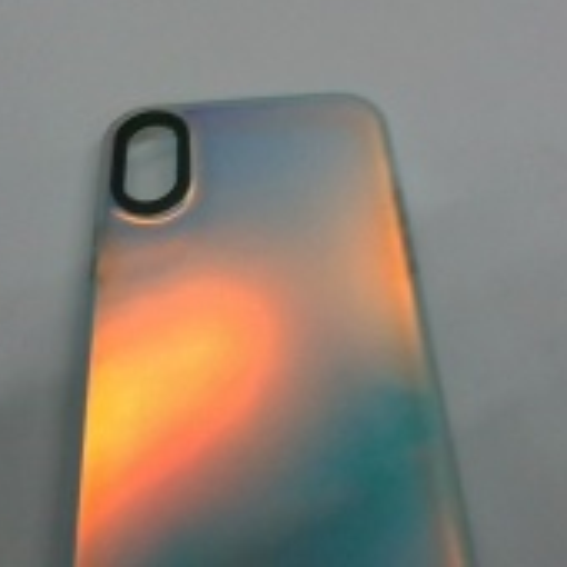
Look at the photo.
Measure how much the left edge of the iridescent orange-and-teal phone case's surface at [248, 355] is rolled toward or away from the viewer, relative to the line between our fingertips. toward the viewer by 1 degree
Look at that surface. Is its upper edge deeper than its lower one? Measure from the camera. yes
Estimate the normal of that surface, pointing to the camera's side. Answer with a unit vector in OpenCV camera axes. (0.02, -0.43, -0.90)
